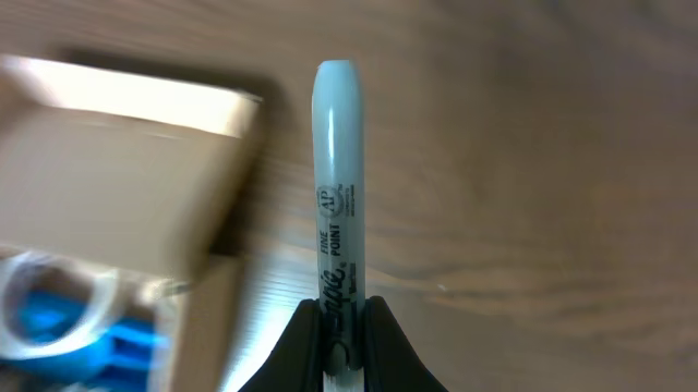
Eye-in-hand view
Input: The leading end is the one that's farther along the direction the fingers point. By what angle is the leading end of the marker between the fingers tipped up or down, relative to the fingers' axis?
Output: up by 75°
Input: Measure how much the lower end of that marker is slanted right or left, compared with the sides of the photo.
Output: right by 1°
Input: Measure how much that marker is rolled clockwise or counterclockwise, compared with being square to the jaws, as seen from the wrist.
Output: counterclockwise by 1°
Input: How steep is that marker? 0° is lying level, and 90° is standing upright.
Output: 8°
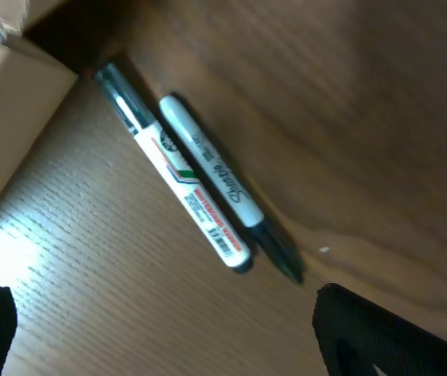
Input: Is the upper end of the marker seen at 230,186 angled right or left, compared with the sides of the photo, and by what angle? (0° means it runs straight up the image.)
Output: left by 37°
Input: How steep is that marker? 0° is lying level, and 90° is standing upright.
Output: 0°
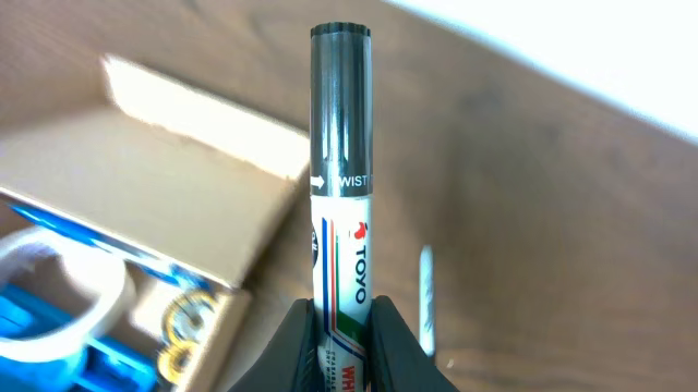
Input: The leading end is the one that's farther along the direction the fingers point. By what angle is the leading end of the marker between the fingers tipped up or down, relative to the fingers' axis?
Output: up by 69°
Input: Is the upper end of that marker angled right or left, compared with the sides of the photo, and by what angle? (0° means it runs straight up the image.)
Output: right by 1°
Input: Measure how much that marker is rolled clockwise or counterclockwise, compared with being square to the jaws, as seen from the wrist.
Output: 0°
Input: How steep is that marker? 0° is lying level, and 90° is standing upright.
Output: 20°
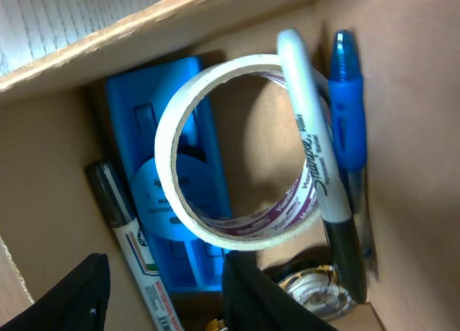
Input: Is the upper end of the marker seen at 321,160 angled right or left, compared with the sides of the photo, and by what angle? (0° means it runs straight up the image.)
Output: left by 15°
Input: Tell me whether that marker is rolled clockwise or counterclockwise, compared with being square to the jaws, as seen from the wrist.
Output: counterclockwise
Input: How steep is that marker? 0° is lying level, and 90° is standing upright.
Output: 6°
